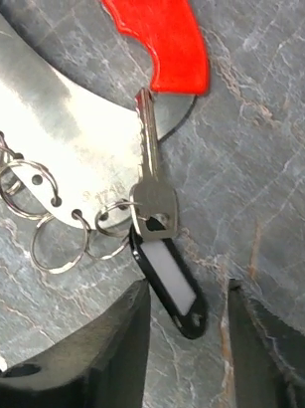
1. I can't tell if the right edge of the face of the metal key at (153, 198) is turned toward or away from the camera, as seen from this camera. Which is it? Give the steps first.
Normal (right, down, forward): (0.47, -0.15, -0.87)
Result: away from the camera
